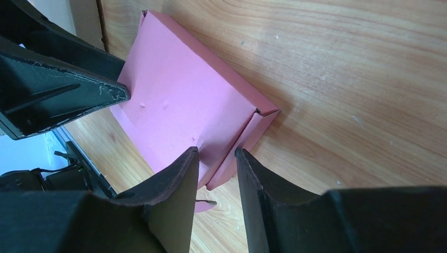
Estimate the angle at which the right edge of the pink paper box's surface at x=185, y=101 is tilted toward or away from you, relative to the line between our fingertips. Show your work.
Normal (right, down, forward): [-0.52, 0.06, -0.85]
Line between the fingertips: [1.00, -0.01, -0.01]
Result: 31° toward me
